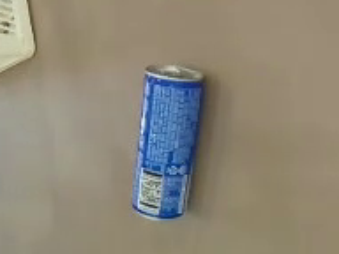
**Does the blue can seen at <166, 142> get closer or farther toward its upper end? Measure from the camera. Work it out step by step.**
Ends: upper <176, 65>; lower <156, 219>
Axis, lower to upper (right, down, forward): (0.13, -0.95, -0.28)
Result: Closer

